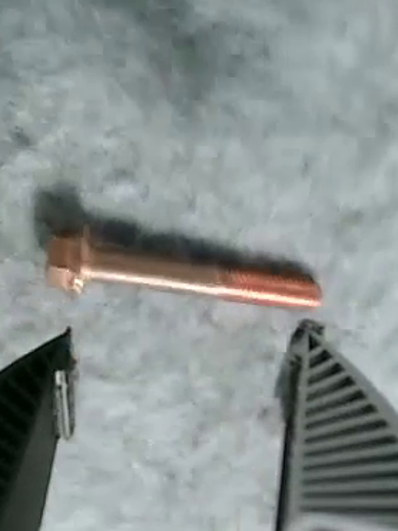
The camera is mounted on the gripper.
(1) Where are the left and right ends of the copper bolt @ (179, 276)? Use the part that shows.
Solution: (46, 256) and (320, 298)
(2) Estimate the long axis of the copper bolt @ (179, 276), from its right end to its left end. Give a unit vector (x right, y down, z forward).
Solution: (-0.97, -0.15, -0.21)
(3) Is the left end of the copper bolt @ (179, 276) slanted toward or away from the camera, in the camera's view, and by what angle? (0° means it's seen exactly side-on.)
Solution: 11 deg toward the camera
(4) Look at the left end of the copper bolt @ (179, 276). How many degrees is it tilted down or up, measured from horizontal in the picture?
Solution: 9 deg up
